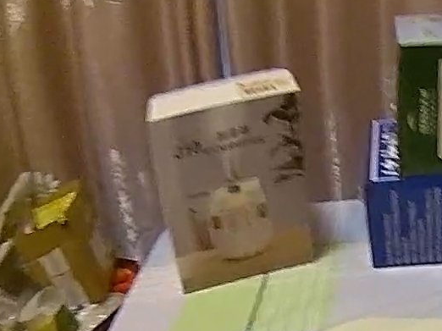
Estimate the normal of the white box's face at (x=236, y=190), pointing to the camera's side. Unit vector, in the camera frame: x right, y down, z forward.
[0.05, 0.27, -0.96]

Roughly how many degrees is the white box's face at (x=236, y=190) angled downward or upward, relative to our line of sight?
18 degrees down

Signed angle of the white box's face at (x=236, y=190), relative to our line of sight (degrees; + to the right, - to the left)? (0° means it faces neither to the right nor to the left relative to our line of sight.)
4

